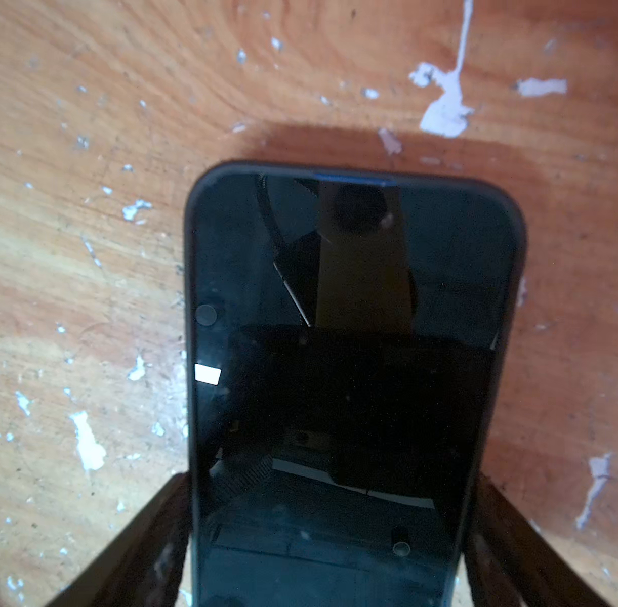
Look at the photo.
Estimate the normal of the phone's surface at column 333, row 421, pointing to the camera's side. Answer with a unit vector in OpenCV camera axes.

x=-0.15, y=0.20, z=-0.97

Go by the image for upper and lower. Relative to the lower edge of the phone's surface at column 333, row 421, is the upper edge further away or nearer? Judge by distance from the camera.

Nearer

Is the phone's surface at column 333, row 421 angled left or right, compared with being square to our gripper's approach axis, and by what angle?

Left by 6°

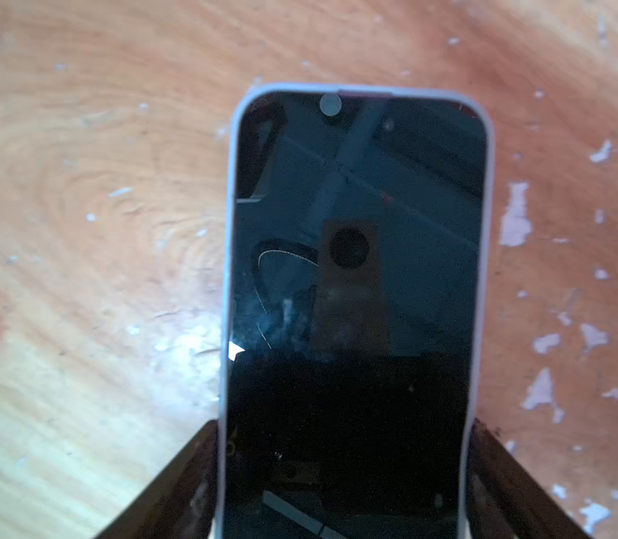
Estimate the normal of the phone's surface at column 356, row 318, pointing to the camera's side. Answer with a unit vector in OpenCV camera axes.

x=-0.09, y=0.04, z=-0.99

